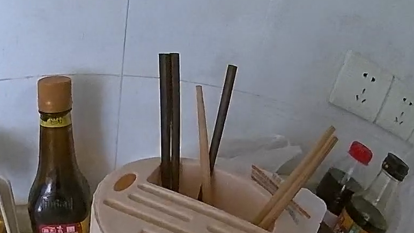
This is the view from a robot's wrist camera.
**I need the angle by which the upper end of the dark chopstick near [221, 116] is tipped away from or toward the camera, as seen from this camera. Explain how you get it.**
Ends: upper [232, 64]; lower [209, 169]
Axis, lower to upper (right, down, forward): x=0.22, y=-0.97, z=-0.11
Result: 6° toward.

